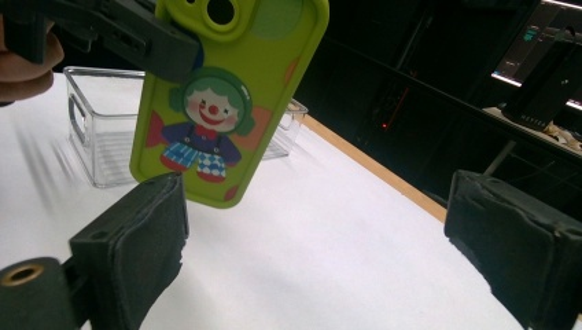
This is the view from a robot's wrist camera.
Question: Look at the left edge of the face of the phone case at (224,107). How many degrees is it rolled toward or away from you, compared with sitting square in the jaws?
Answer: 0°

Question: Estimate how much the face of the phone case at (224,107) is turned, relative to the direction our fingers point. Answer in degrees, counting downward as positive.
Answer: 18

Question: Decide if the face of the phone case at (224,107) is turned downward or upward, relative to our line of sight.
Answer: down

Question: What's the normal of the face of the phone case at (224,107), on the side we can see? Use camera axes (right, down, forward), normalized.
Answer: (0.00, 0.58, -0.82)

